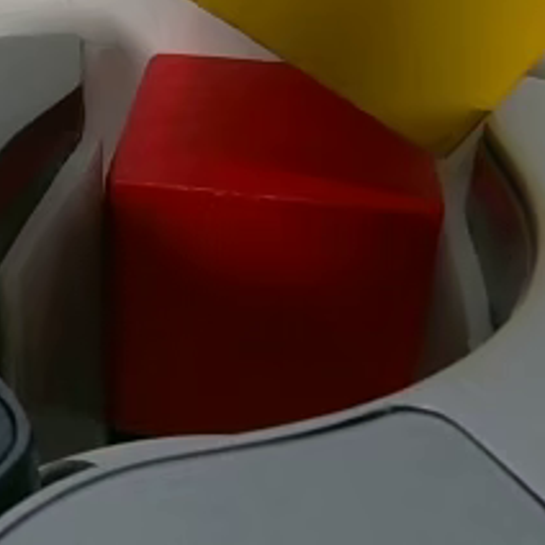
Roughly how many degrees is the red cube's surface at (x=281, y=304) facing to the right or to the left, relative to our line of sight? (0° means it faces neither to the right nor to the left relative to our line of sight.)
2 deg left
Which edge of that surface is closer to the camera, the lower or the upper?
upper
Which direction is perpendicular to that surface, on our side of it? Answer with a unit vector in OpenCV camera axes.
[-0.04, 0.50, -0.87]
